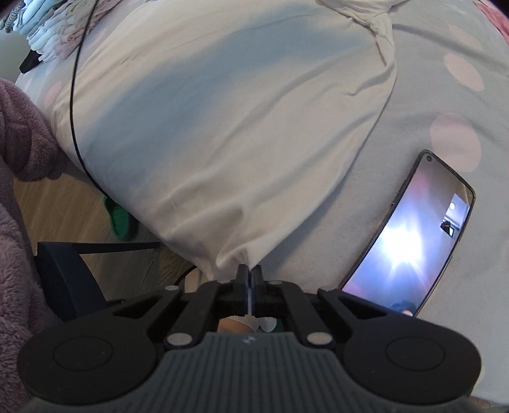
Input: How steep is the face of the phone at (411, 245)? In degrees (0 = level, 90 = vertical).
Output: 5 degrees.
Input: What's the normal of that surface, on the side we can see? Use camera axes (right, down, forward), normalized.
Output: x=-0.26, y=-0.24, z=-0.93
